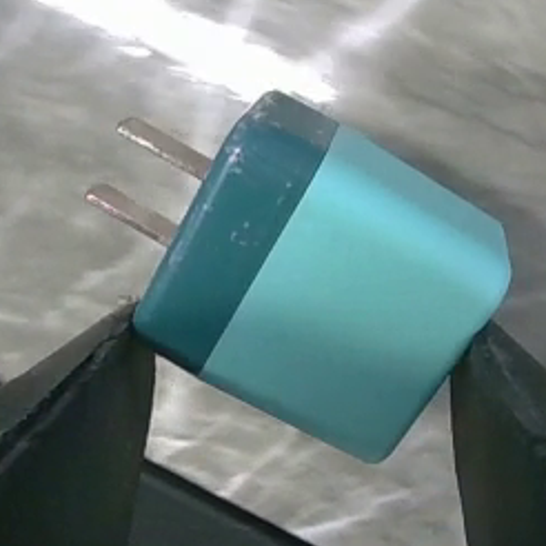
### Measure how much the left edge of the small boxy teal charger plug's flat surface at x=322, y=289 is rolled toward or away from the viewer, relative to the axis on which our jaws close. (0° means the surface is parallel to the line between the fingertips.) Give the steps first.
Normal (right, down, forward): [-0.12, 0.38, -0.92]
Line between the fingertips: [1.00, 0.00, -0.08]
Result: away from the viewer by 3 deg

